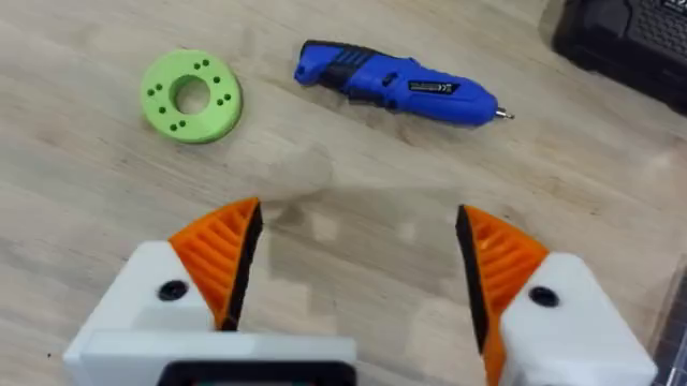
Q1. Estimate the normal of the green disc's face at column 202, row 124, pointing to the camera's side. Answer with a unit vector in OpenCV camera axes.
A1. [0.12, -0.04, -0.99]

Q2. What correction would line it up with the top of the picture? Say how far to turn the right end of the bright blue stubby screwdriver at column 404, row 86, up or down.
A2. turn it 17° up

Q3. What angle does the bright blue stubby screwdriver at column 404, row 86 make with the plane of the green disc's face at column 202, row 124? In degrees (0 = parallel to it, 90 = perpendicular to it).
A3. 3°

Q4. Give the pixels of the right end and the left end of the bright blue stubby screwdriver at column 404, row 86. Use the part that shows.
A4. column 512, row 119 and column 299, row 54

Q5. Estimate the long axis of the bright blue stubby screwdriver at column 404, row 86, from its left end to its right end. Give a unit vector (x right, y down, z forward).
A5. [0.96, 0.27, 0.06]

